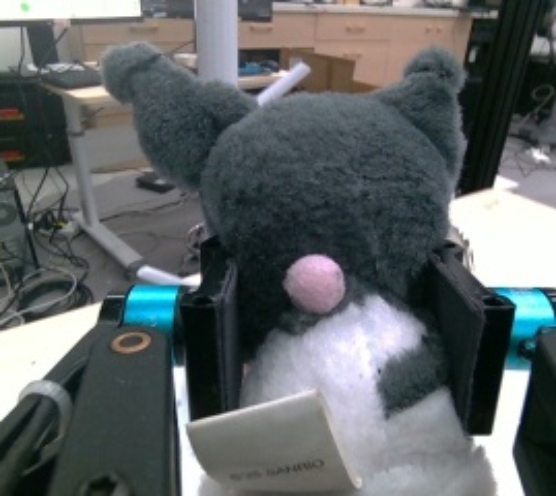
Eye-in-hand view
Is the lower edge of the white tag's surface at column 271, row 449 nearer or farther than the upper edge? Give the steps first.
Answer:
Normal (right, down, forward): [-0.06, 0.22, -0.97]
Result: Farther.
